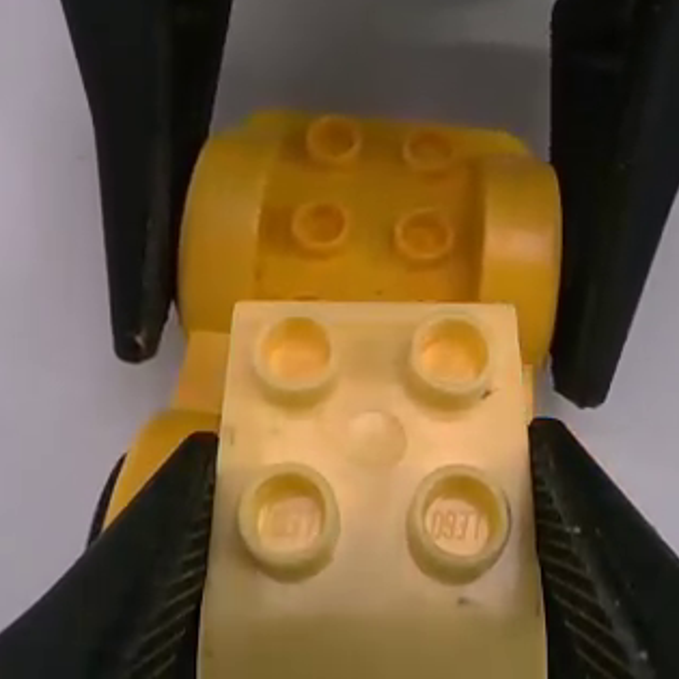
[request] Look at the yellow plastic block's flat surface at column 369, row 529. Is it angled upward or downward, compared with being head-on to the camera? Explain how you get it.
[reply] Normal (right, down, forward): (-0.01, -0.38, -0.92)
Result: up
